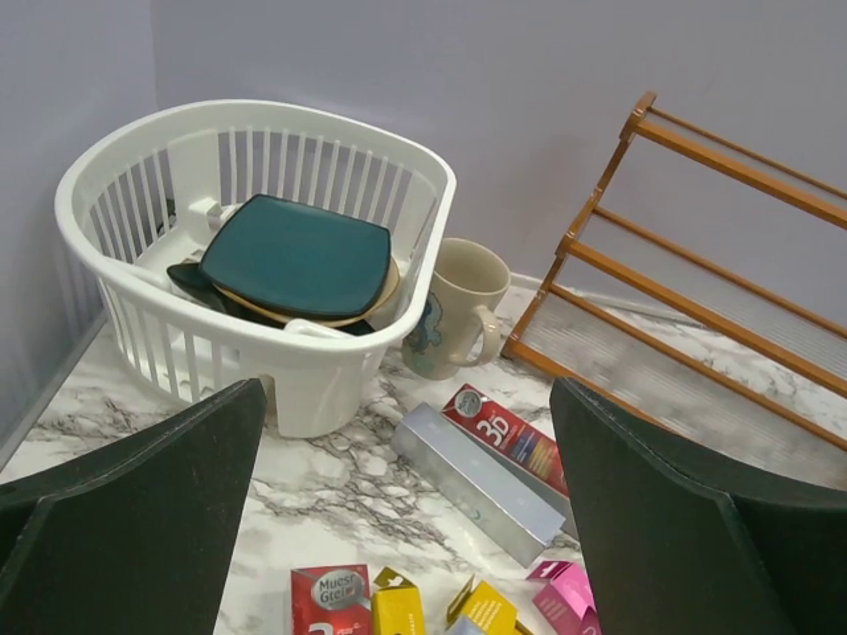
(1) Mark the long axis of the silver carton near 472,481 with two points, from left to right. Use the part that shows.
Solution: 403,419 and 546,548
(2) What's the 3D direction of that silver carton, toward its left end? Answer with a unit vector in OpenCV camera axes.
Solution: [-0.73, -0.59, 0.35]
